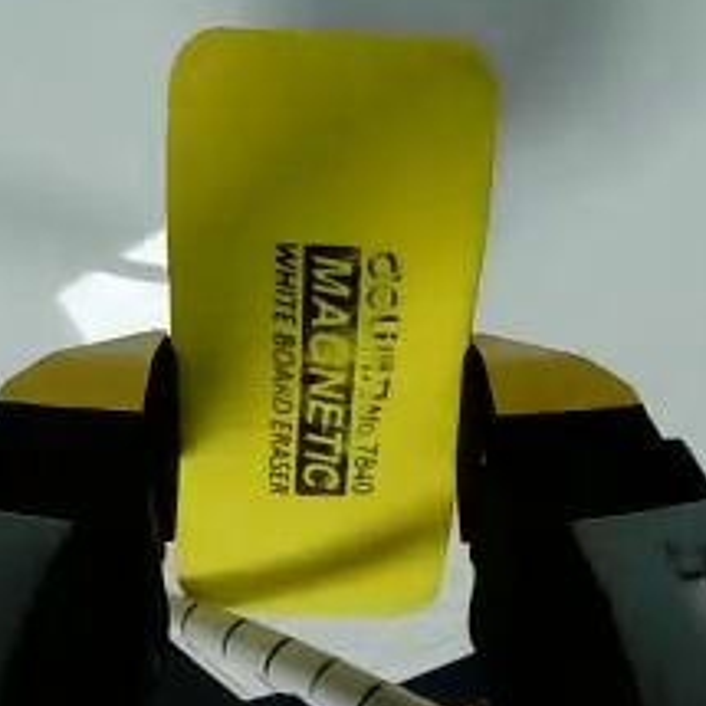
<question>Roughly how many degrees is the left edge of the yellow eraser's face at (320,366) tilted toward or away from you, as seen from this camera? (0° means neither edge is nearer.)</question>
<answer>2° toward</answer>
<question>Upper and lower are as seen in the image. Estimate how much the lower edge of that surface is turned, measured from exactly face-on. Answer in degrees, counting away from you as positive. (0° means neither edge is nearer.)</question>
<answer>24</answer>
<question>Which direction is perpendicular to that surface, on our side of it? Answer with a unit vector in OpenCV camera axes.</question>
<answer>x=0.07, y=0.39, z=-0.92</answer>
